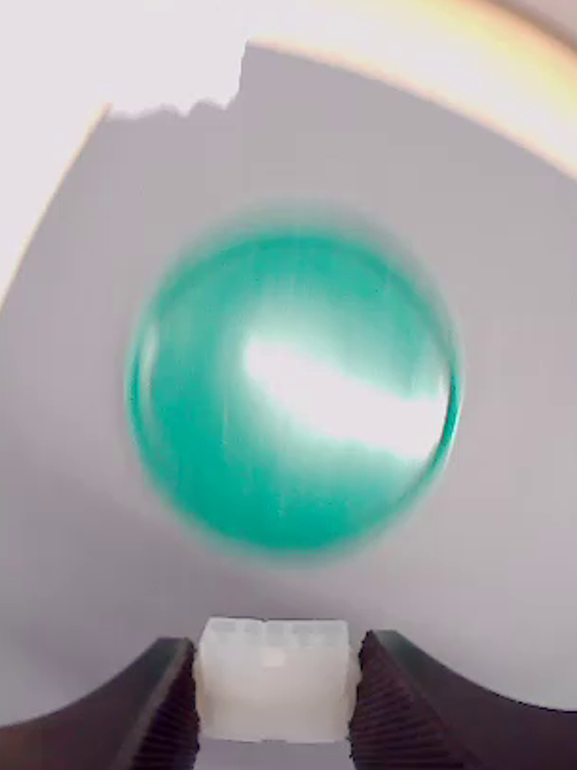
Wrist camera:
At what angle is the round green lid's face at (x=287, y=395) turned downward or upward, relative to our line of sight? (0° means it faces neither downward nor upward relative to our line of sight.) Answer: Upward by 4°
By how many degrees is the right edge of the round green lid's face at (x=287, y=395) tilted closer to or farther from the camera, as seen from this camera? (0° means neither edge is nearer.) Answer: Closer to the camera by 2°
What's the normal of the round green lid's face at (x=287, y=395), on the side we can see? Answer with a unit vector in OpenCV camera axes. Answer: x=-0.03, y=-0.08, z=-1.00
